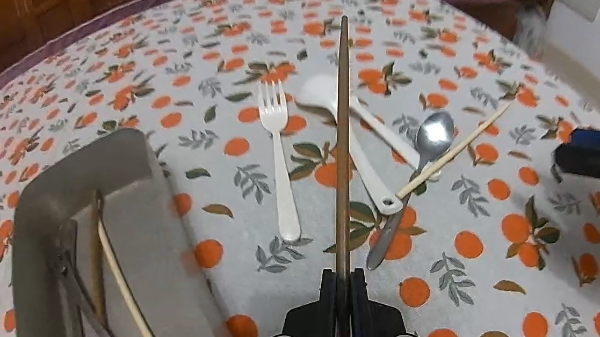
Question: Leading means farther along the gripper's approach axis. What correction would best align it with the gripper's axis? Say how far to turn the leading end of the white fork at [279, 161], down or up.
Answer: Turn it down by 40 degrees

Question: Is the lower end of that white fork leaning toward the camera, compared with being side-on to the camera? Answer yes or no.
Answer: Yes

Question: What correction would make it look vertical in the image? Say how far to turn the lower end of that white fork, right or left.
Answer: Turn it left by 8 degrees

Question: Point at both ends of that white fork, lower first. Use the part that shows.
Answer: [292, 241] and [269, 81]

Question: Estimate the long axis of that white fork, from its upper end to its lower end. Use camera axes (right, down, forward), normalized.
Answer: (0.15, 0.75, -0.65)

